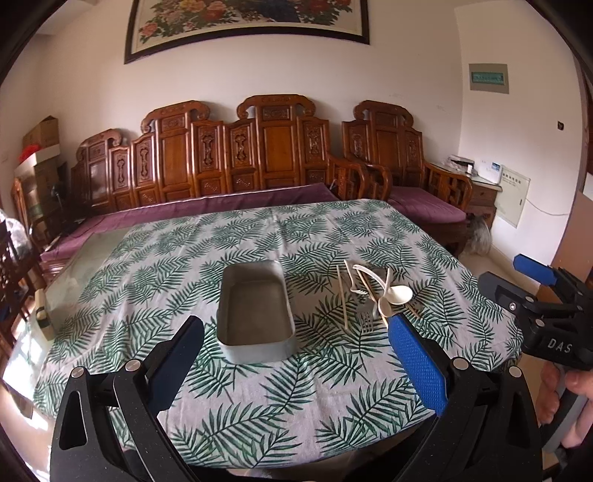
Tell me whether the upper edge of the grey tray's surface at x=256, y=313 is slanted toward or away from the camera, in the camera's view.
Away from the camera
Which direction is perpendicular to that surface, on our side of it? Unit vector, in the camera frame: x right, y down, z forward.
[0.00, -0.84, -0.54]
